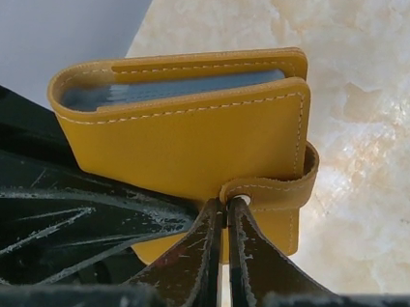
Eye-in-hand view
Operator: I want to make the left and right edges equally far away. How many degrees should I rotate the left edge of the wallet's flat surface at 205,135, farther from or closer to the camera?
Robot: turn it farther from the camera by 6 degrees
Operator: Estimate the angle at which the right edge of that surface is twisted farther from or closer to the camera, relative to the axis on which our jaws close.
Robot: farther from the camera by 8 degrees
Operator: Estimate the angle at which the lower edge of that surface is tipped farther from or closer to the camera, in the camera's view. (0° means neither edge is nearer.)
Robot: farther from the camera by 43 degrees
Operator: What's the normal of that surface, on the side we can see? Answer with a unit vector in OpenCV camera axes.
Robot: (0.08, 0.71, -0.70)
